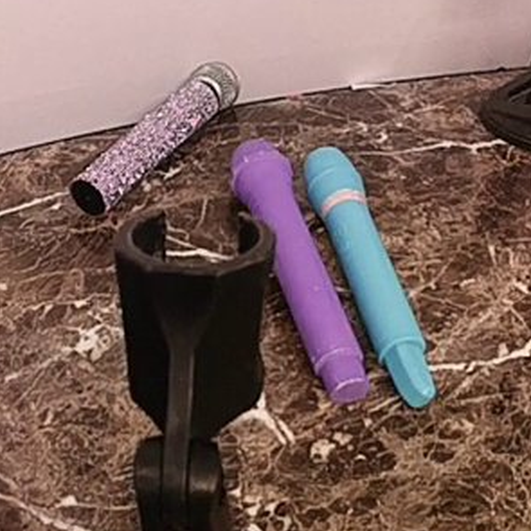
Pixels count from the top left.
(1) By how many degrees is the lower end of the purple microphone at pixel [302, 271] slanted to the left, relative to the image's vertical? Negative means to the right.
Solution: -21
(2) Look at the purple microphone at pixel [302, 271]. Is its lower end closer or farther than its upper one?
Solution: Closer
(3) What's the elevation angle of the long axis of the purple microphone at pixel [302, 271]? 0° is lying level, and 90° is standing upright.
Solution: 4 degrees
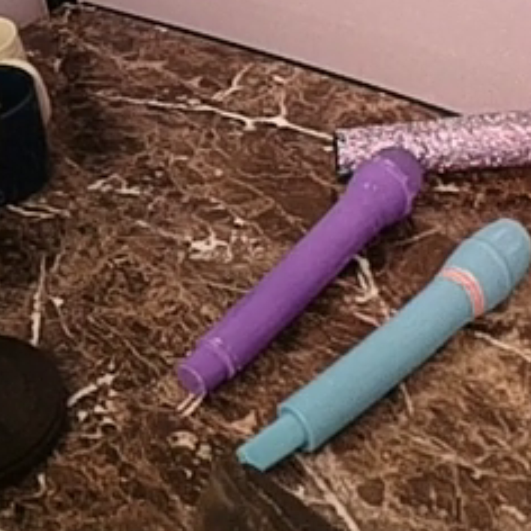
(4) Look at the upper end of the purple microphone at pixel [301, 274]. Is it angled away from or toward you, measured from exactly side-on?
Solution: Away
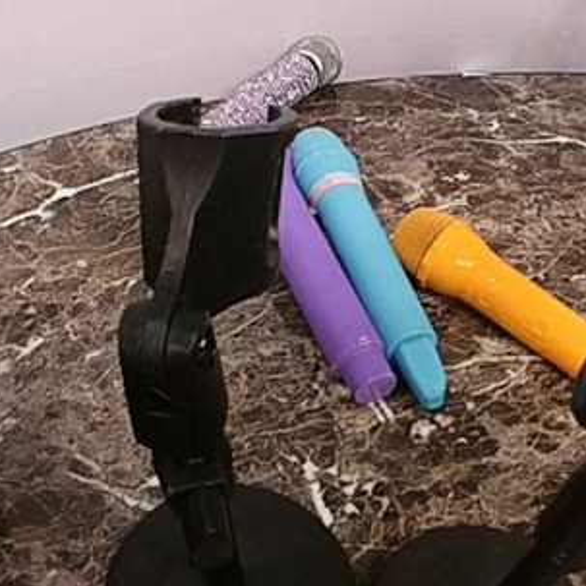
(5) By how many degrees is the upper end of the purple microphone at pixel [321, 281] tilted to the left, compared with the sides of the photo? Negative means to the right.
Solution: 23
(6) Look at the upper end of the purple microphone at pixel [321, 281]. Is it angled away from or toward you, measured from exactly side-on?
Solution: Away
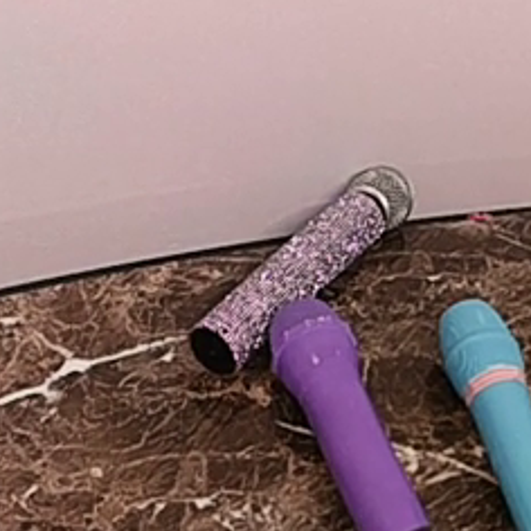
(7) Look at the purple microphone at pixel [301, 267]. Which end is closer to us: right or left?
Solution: Left
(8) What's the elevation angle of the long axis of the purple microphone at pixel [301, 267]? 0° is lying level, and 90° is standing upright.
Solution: 0 degrees
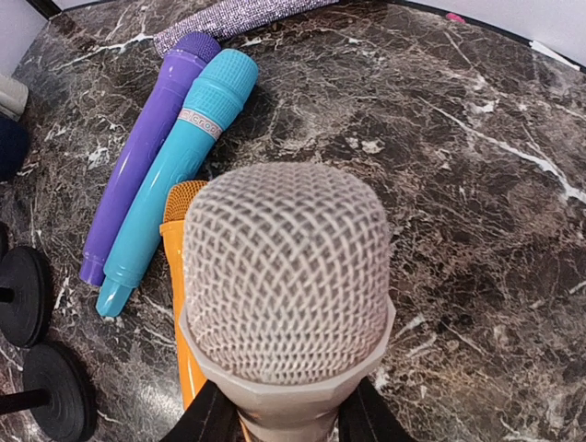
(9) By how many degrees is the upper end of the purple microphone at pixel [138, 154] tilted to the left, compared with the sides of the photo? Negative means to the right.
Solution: -25
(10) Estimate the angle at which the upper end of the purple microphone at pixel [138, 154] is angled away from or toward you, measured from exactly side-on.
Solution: Away by 4 degrees
